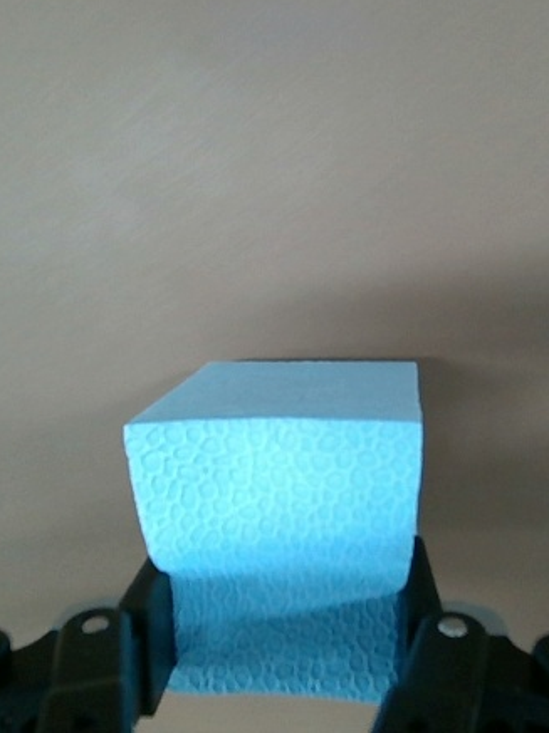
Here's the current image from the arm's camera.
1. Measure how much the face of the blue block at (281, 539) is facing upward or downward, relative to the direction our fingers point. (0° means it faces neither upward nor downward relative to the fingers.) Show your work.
Normal (right, down, forward): x=-0.16, y=0.24, z=-0.96
Fingers: x=0.09, y=-0.17, z=0.98
Result: Down by 4 degrees.
